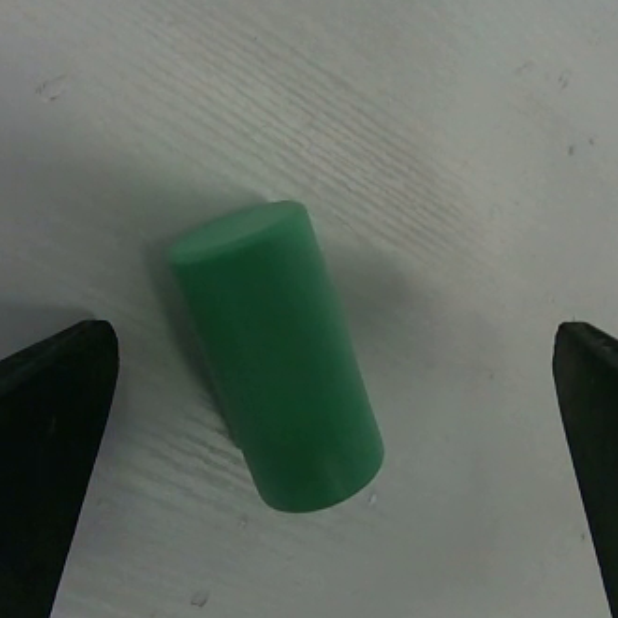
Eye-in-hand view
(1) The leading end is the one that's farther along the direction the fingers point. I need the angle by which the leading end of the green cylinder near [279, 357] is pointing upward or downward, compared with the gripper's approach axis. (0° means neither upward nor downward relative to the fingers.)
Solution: Up by 59°.
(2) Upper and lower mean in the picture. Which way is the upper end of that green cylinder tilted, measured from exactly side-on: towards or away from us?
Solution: Towards.
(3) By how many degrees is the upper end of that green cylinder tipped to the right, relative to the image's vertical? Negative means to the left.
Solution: -18
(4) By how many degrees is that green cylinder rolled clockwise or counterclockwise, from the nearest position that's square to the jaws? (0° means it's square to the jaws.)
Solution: CCW by 17°.
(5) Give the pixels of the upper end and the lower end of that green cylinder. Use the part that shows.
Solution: [234, 211] and [327, 508]
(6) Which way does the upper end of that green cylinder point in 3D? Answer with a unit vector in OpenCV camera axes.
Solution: (-0.27, -0.90, -0.34)
